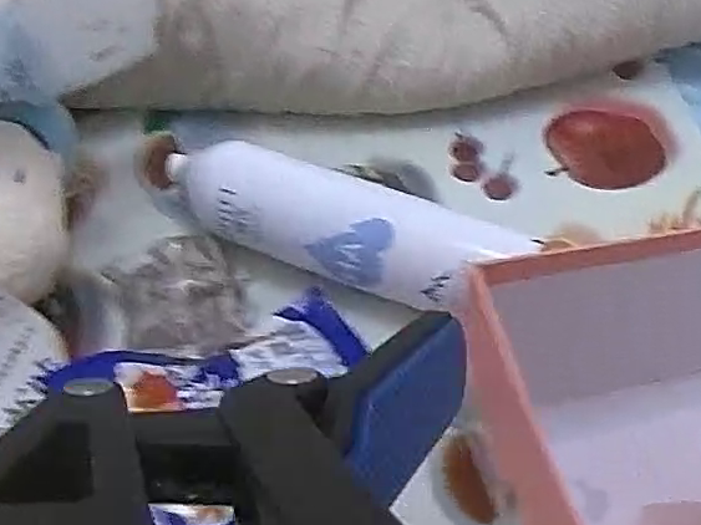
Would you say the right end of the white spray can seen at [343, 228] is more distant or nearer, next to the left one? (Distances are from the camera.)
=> Nearer.
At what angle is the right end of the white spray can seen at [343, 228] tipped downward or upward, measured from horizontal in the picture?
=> Down by 18 deg.
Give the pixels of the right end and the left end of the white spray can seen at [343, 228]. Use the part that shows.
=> [529, 283] and [161, 166]
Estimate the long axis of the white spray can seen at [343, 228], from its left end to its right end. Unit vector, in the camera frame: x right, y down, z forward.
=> (0.91, 0.28, -0.30)
